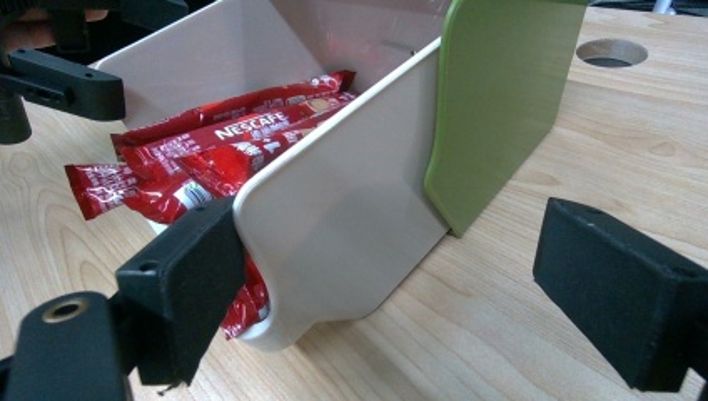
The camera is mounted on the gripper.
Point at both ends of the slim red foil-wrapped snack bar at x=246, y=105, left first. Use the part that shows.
x=123, y=138 and x=355, y=76
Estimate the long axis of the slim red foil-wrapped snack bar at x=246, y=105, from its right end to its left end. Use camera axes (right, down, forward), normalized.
(-0.80, 0.37, -0.47)
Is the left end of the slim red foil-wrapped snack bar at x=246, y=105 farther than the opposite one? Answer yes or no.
no
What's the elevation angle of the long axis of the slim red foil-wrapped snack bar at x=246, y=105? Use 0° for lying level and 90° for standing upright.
13°
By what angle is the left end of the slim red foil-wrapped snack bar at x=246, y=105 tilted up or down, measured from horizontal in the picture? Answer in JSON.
{"direction": "down", "degrees": 15}
